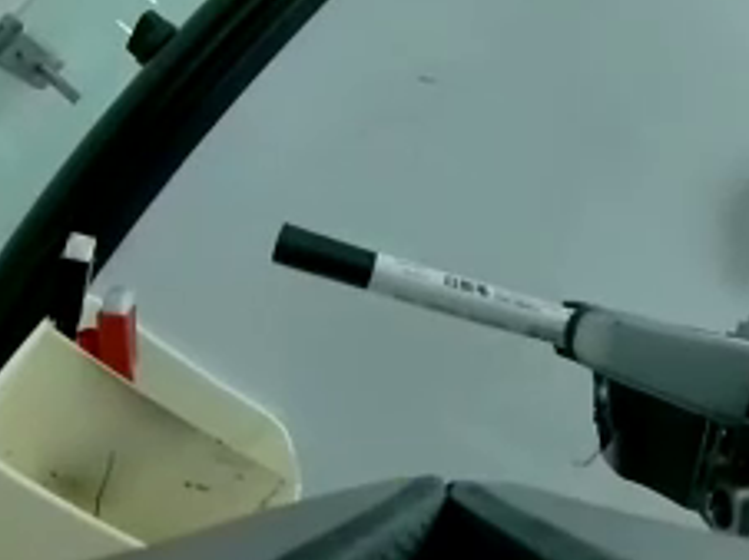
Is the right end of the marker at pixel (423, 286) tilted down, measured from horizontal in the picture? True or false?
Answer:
true
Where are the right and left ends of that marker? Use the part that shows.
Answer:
(570, 328) and (276, 241)
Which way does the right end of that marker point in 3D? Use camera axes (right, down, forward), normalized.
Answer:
[0.96, 0.29, -0.01]
